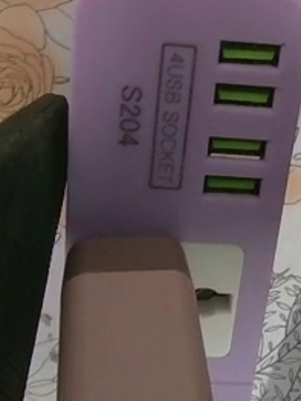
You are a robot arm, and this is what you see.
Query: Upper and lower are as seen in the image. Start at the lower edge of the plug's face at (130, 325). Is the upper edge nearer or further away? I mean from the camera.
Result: further away
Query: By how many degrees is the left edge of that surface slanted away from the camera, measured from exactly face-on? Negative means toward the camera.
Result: 1
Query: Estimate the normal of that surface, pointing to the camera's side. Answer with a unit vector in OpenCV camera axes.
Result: [0.00, -0.74, -0.68]
